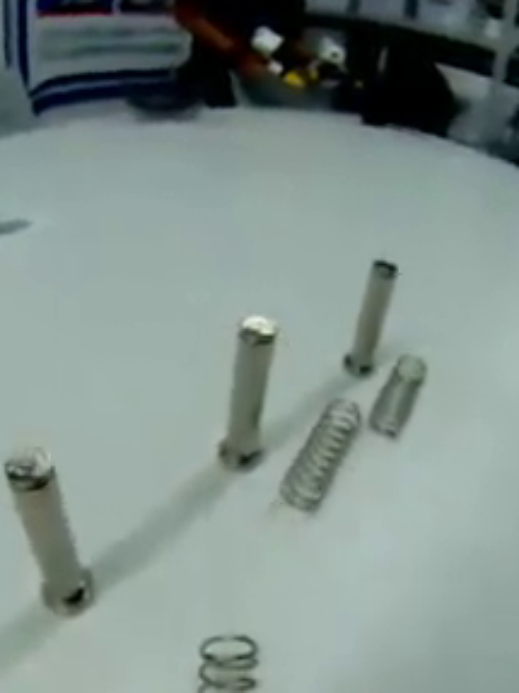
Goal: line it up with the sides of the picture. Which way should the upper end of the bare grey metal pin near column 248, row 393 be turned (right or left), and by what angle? Turn it 8 degrees left.
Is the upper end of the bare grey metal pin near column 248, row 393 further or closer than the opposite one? Closer.
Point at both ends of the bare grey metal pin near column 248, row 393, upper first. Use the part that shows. column 259, row 317 and column 238, row 470
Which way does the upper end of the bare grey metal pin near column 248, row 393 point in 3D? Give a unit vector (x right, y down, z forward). [0.12, -0.83, -0.54]
